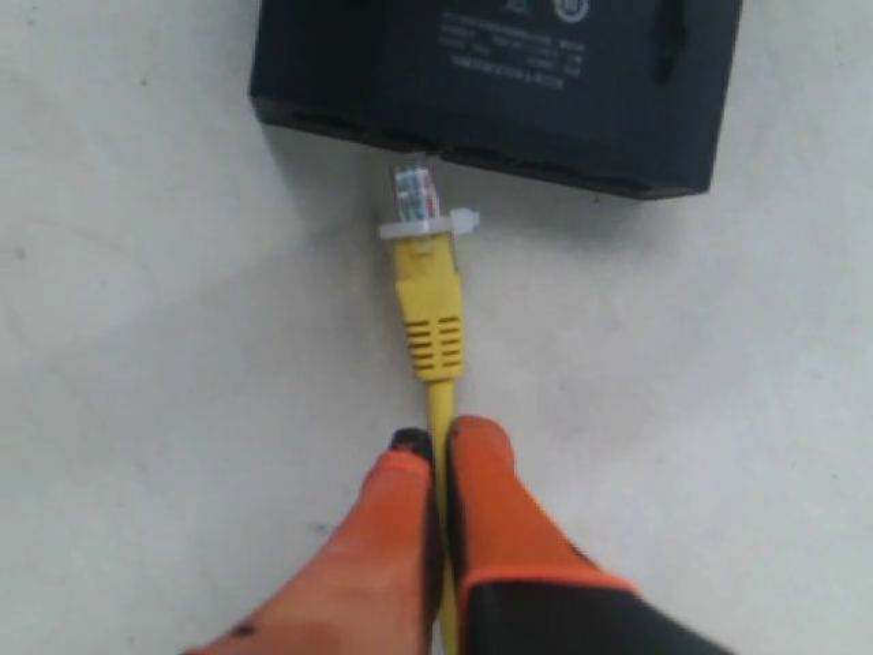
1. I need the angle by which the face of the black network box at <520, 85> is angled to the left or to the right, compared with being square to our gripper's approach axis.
Right by 10°
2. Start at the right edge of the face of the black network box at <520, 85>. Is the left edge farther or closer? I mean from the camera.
Closer
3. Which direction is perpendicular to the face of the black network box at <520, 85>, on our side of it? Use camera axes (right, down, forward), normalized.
[0.19, 0.15, -0.97]
